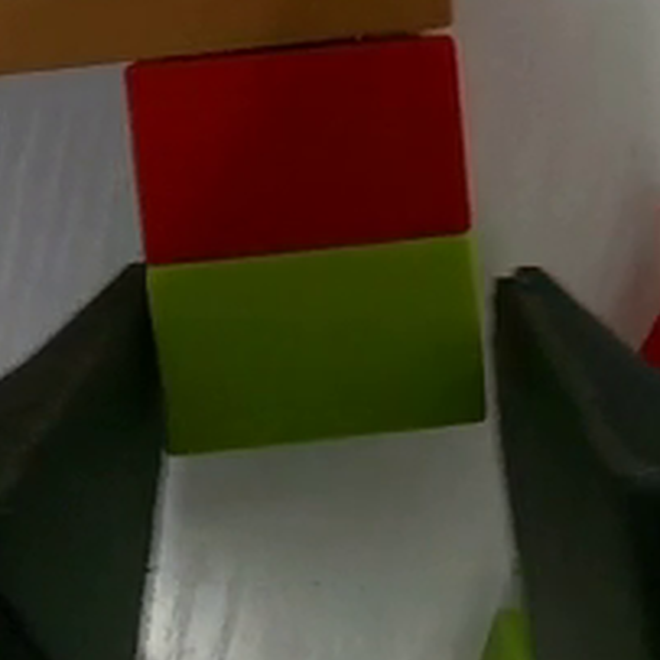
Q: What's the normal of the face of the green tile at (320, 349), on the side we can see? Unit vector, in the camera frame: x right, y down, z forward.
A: x=0.07, y=0.31, z=-0.95
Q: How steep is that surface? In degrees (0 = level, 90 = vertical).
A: 3 deg
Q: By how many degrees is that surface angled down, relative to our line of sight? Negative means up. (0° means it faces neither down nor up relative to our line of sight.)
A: 19
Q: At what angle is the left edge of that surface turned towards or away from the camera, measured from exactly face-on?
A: towards the camera by 4 deg
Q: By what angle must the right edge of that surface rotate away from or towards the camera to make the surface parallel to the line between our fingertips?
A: turn it towards the camera by 4 deg
